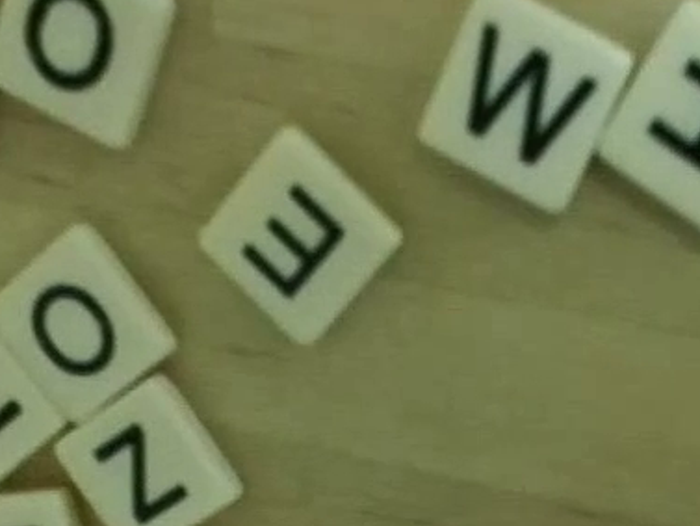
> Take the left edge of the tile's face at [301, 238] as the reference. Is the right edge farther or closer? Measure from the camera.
Closer
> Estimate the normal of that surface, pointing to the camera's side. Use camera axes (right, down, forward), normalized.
[-0.32, 0.13, -0.94]
